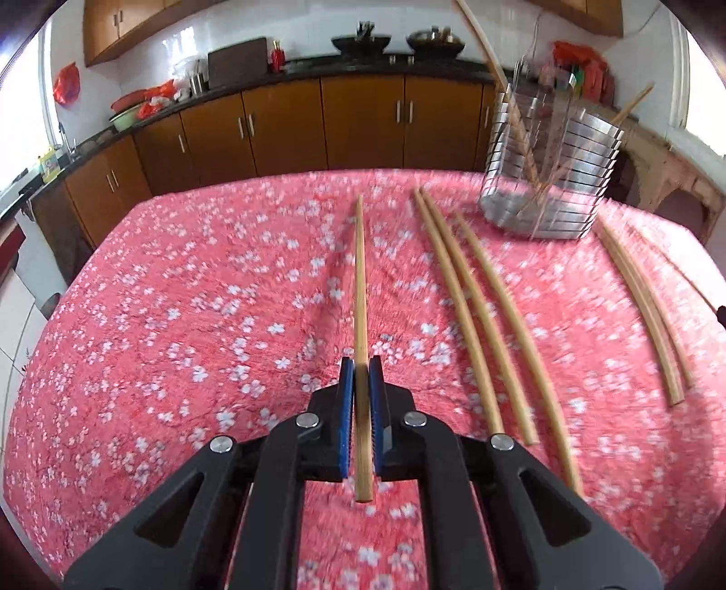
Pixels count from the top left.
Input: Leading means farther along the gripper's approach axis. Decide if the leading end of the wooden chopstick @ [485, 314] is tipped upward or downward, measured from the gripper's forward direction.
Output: up
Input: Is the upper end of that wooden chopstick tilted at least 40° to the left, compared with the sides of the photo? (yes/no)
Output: no
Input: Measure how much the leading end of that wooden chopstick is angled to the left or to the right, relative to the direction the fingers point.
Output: 5° left
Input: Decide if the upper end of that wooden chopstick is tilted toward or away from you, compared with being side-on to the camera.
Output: away
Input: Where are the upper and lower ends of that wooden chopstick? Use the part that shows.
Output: [421, 190] and [531, 445]
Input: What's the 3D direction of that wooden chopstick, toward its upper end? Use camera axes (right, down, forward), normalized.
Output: x=-0.08, y=-0.73, z=0.68
